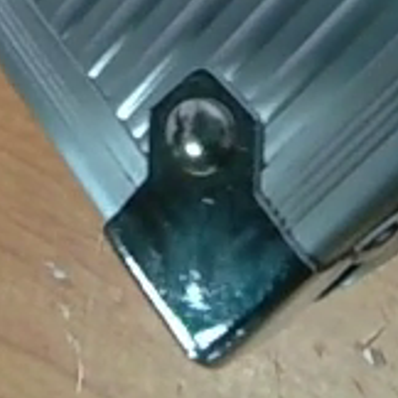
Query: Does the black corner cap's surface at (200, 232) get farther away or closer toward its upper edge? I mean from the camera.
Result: Closer
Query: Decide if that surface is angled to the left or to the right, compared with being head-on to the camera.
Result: To the left
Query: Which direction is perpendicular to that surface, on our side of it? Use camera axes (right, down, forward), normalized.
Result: x=-0.28, y=0.23, z=-0.93
